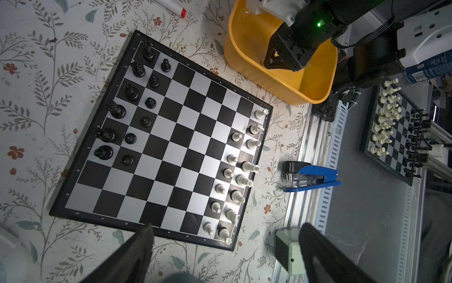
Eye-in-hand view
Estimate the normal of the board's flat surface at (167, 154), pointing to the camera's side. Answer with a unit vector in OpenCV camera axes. [0.34, -0.05, -0.94]
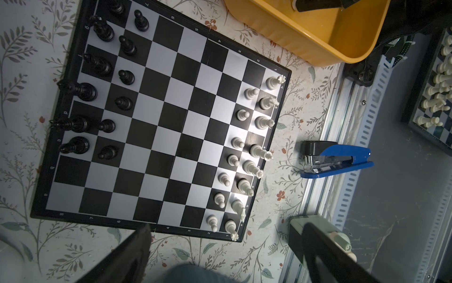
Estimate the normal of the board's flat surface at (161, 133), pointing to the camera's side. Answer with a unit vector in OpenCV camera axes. [0.26, 0.12, -0.96]
